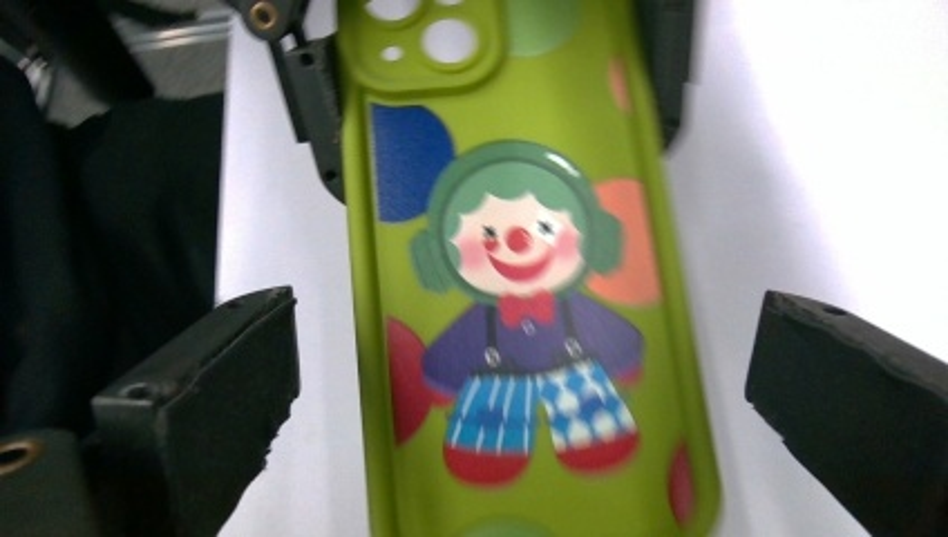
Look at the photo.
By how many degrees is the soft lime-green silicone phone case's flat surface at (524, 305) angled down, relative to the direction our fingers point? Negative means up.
-26
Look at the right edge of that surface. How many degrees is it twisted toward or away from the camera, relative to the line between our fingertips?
3° toward the camera
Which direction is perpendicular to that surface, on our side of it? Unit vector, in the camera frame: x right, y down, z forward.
[-0.05, -0.14, -0.99]
